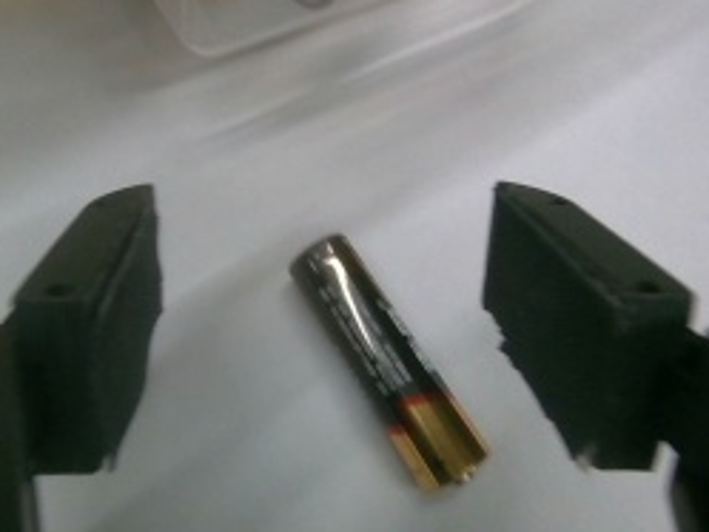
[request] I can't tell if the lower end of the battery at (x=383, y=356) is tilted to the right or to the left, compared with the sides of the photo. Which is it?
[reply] Right.
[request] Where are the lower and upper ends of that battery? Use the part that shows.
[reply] (x=461, y=483) and (x=314, y=243)
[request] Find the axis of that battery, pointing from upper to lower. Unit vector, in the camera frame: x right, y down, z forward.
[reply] (0.52, 0.83, -0.20)
